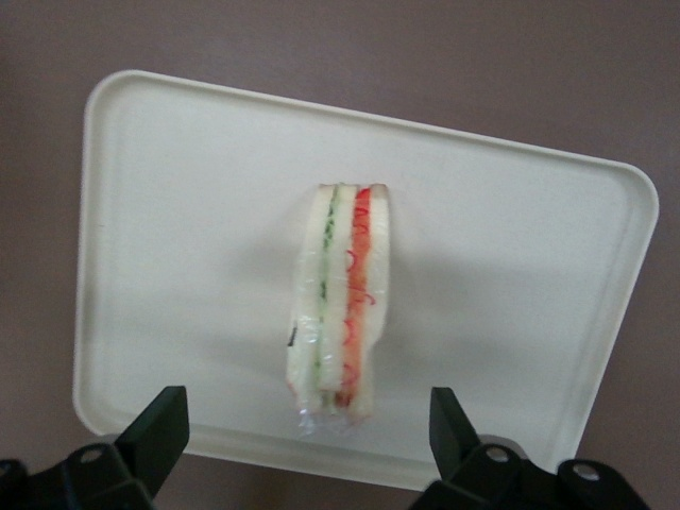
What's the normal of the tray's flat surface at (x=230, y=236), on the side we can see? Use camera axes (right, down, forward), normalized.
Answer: x=-0.01, y=0.20, z=-0.98
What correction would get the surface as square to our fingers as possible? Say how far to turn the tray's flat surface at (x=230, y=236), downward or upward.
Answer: turn it upward by 3°
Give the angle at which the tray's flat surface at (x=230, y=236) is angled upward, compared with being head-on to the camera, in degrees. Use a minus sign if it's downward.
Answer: -9
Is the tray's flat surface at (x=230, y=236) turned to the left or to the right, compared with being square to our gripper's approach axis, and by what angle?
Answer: to the left by 1°
